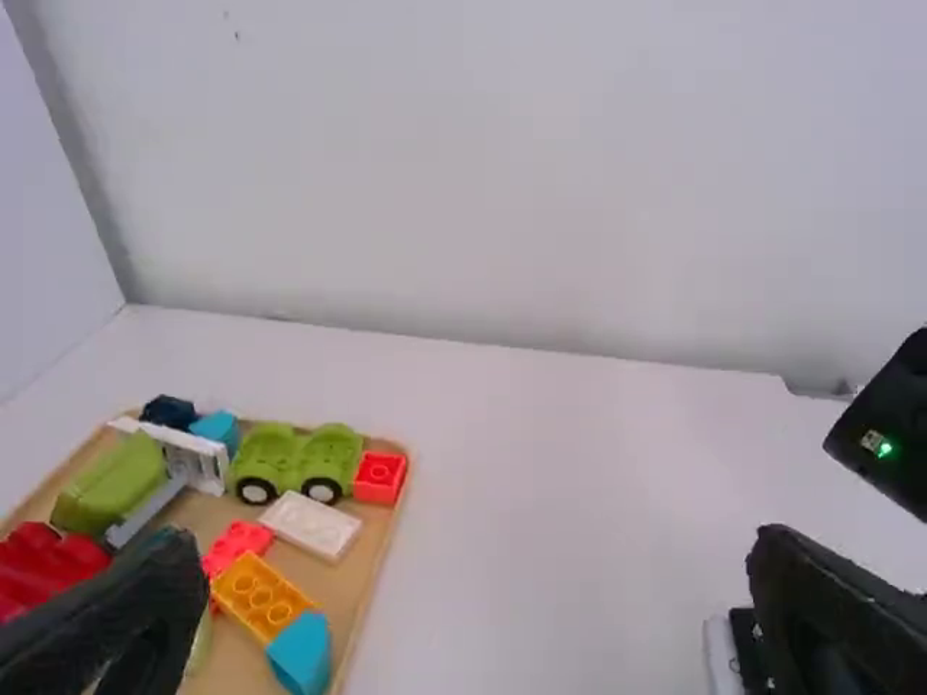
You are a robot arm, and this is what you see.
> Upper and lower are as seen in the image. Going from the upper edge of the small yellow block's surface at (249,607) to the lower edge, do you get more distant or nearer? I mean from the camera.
nearer
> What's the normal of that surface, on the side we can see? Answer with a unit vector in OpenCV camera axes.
(0.00, -0.83, -0.56)
